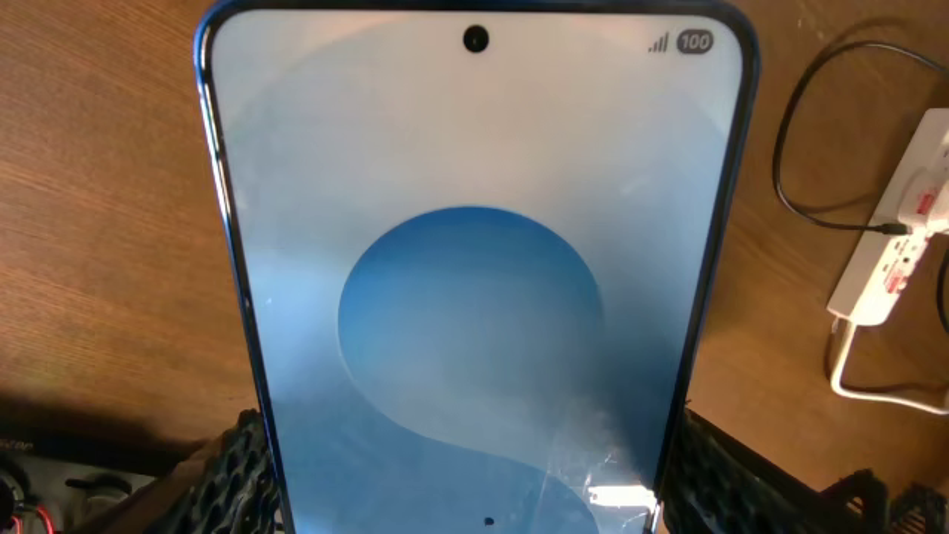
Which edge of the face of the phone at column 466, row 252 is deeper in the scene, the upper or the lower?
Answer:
lower
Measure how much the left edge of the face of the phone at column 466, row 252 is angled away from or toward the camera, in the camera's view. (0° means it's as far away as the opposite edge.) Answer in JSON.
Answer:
{"direction": "away", "degrees": 1}
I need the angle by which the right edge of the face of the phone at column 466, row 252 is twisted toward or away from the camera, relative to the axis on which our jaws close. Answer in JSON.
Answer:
{"direction": "none", "degrees": 0}
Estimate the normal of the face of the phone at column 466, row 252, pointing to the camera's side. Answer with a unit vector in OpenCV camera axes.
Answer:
[0.00, 0.37, -0.93]
